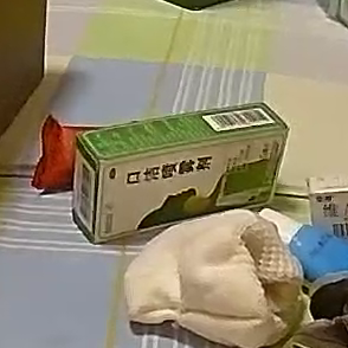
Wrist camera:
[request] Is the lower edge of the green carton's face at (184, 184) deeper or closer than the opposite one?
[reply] Deeper.
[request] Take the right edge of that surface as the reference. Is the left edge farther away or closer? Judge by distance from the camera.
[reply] Closer.
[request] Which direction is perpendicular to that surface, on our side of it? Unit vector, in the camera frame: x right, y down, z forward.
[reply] [0.46, 0.52, -0.72]
